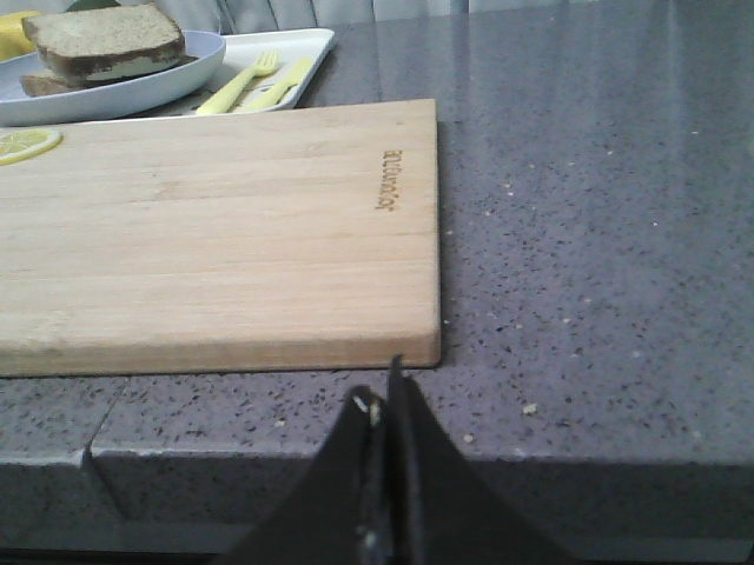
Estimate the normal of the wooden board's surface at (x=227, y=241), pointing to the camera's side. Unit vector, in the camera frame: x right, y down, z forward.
[-0.10, -0.81, -0.58]

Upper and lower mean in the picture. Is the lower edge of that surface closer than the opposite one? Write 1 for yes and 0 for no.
1

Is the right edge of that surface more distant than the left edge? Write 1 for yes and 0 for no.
0

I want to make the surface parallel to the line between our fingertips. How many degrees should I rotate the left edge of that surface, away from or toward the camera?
turn it 4° toward the camera

